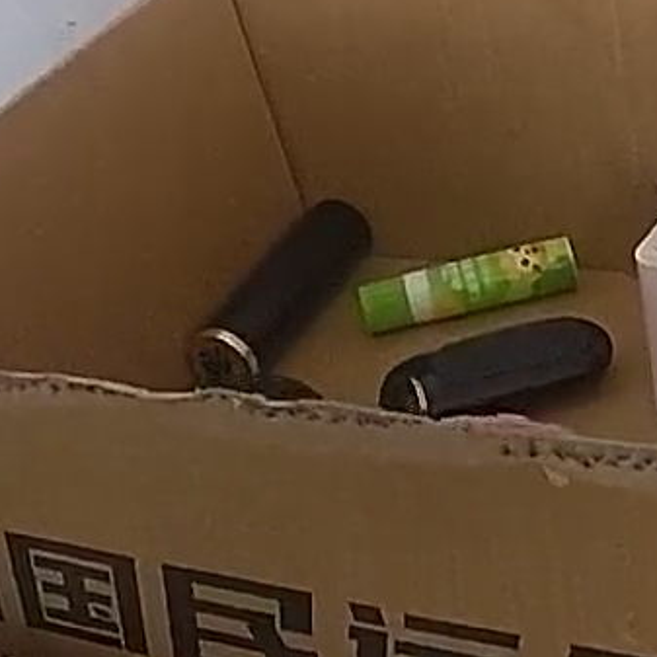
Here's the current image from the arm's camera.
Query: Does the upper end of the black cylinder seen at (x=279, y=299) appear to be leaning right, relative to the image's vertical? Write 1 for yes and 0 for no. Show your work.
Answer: Ends: upper (x=356, y=207); lower (x=203, y=390)
Result: 1
